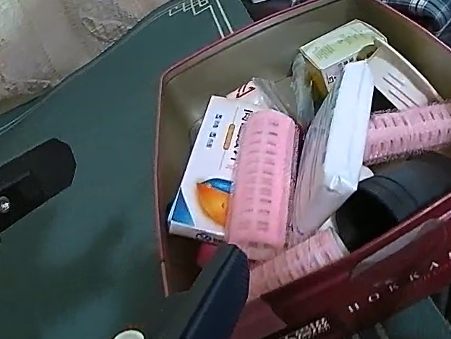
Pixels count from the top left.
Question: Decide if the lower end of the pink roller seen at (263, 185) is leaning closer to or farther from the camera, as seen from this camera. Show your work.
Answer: Ends: lower (255, 261); upper (272, 110)
Axis, upper to lower (right, down, forward): x=-0.15, y=0.83, z=-0.54
Result: Closer

